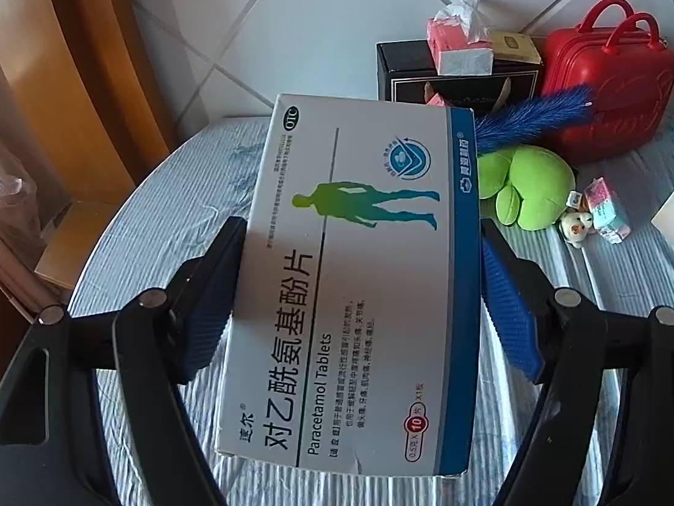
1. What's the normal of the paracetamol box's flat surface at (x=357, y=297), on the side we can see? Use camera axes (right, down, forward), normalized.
(-0.02, -0.21, -0.98)
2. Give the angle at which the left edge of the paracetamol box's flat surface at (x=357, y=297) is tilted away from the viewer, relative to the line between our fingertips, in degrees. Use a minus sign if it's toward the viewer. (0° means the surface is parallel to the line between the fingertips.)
-1
